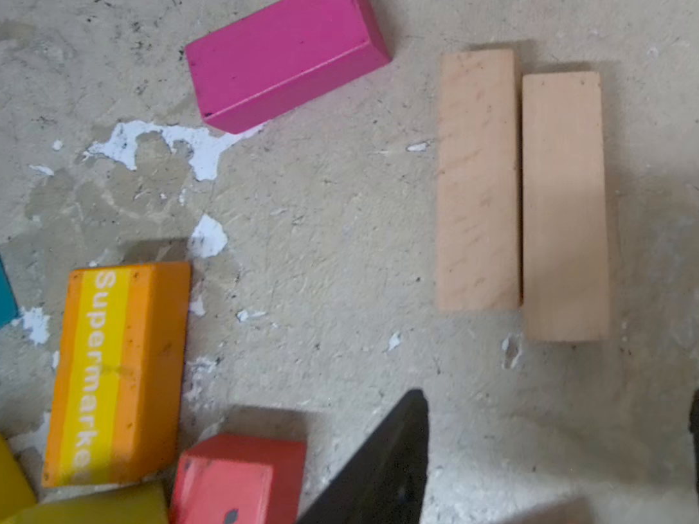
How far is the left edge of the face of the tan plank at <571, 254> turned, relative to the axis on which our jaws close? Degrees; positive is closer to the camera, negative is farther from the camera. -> -6
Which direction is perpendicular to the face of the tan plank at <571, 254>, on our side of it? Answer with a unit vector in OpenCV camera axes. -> x=-0.51, y=-0.05, z=-0.86
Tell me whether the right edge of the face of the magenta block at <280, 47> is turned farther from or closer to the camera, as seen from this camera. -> Closer to the camera
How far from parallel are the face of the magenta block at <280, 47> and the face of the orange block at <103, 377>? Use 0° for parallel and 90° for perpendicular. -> 0°
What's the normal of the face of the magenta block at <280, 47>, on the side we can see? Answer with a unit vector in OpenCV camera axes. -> x=-0.47, y=0.00, z=-0.88
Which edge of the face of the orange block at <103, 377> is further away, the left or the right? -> The left edge
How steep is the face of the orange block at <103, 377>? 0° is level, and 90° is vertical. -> 1°
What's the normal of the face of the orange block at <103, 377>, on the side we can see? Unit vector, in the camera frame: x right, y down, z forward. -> x=-0.47, y=0.01, z=-0.88
